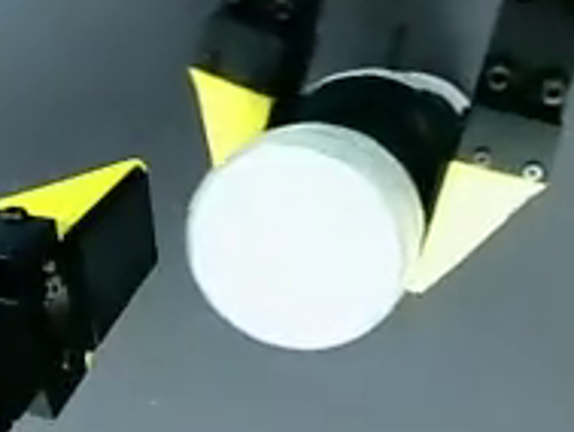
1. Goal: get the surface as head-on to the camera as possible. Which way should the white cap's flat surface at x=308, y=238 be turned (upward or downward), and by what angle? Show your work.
Normal (right, down, forward): (-0.20, 0.23, -0.95)
Result: Turn it 15 degrees upward
